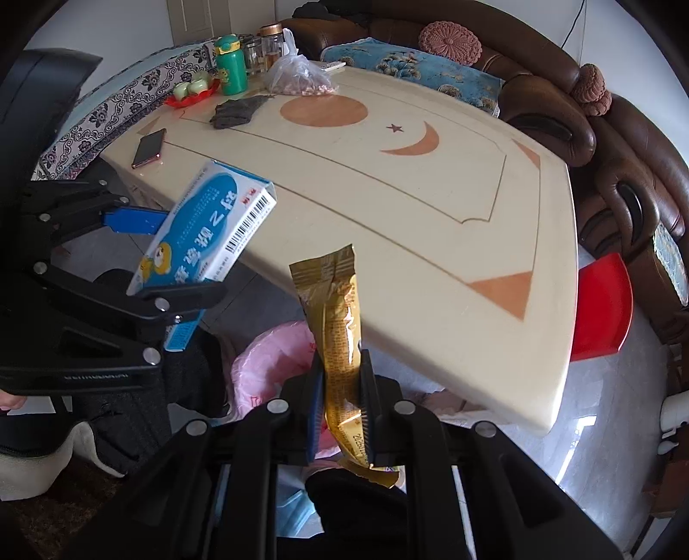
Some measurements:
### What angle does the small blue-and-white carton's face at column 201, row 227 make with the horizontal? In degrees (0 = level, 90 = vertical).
20 degrees.

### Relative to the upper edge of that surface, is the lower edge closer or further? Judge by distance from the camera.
Closer.

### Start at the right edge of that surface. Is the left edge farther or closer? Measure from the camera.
Farther.

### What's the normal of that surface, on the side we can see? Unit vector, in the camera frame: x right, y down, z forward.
[-0.13, -0.18, -0.97]

